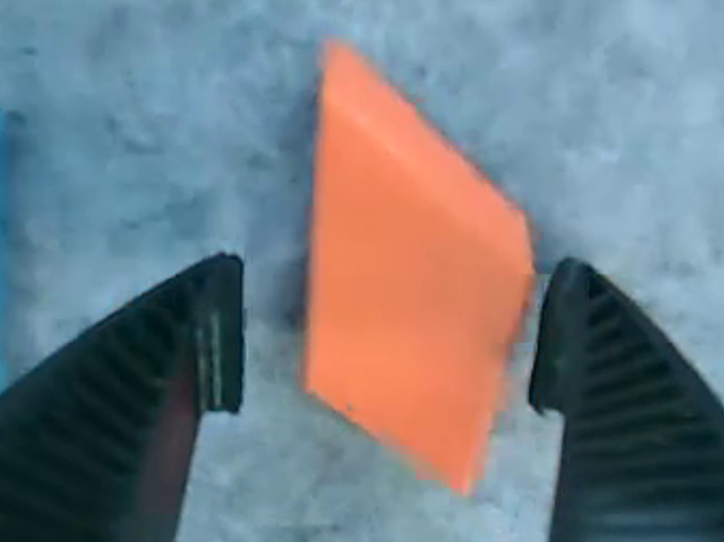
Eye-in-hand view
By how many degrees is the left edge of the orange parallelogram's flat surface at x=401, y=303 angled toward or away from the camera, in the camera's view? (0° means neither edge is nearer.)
Toward by 5°.
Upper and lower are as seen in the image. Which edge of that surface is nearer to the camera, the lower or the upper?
Upper.
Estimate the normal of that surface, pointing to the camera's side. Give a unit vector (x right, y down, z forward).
x=0.03, y=0.63, z=-0.78
